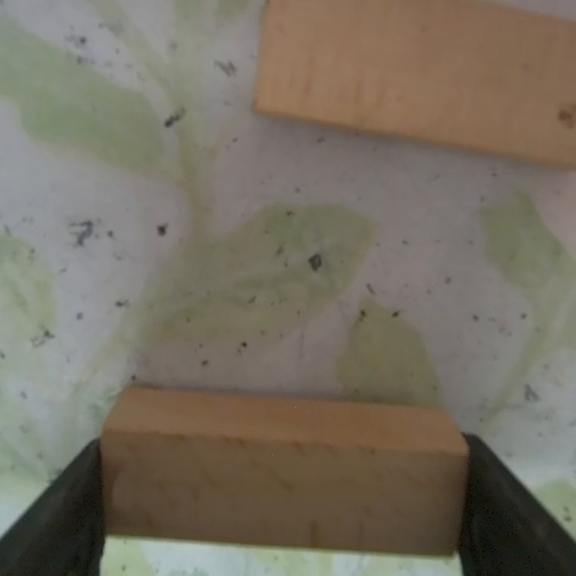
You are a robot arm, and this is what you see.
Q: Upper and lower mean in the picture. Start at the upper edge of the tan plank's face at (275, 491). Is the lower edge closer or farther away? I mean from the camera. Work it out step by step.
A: Normal (right, down, forward): [0.01, 0.26, -0.97]
Result: farther away
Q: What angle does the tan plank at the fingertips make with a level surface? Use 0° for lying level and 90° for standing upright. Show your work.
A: Ends: left (95, 460); right (472, 491)
Axis, right to left (right, down, forward): [-1.00, -0.07, -0.02]
Up: [0.06, 0.33, -0.94]
Result: 4°
